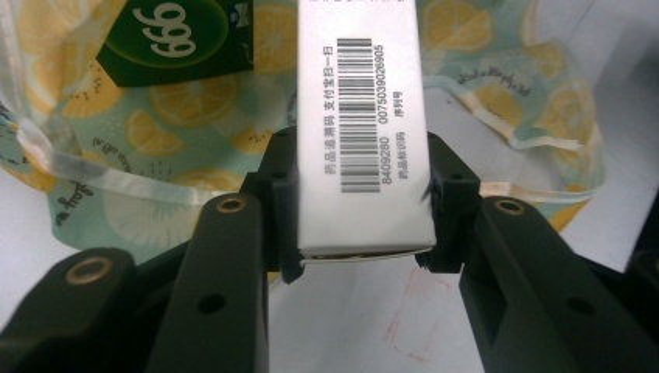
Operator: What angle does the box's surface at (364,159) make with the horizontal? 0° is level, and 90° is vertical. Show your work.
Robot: Normal (right, down, forward): [-0.03, -0.30, -0.95]
Up: [0.18, -0.21, -0.96]
Result: 13 degrees
